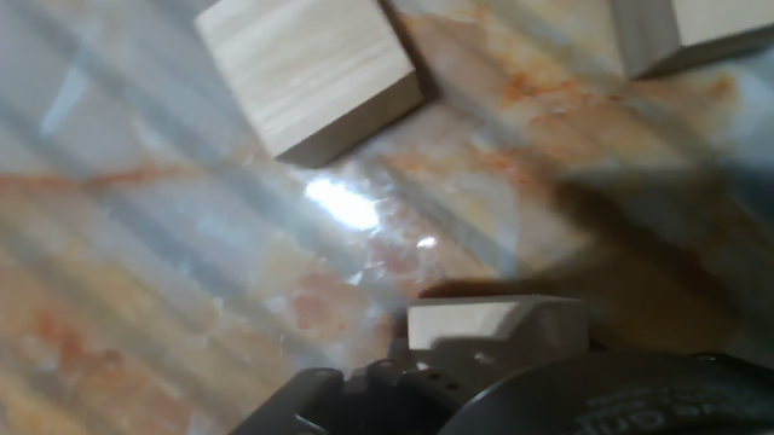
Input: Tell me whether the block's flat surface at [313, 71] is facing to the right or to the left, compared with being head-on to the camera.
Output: to the left
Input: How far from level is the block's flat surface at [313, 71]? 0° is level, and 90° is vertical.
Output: 1 degree
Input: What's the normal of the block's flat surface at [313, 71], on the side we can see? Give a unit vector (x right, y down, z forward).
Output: [-0.10, 0.04, -0.99]
